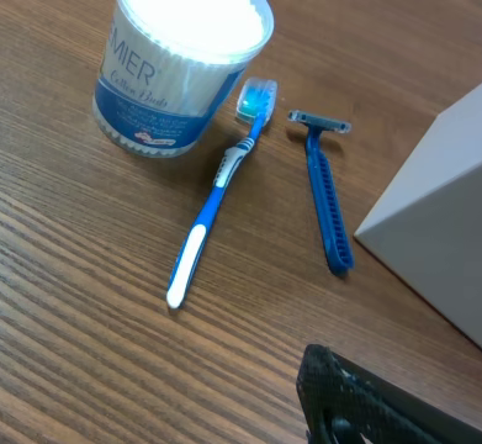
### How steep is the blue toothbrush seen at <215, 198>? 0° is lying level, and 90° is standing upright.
0 deg

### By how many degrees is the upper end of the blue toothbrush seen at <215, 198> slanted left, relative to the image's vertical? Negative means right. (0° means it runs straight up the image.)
-25

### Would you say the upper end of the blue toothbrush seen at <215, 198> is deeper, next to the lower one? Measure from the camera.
yes

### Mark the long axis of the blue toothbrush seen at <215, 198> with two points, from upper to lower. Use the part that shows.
<270, 79> and <165, 306>

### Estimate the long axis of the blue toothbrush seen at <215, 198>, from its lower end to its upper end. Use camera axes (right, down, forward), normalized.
[0.28, -0.73, 0.63]

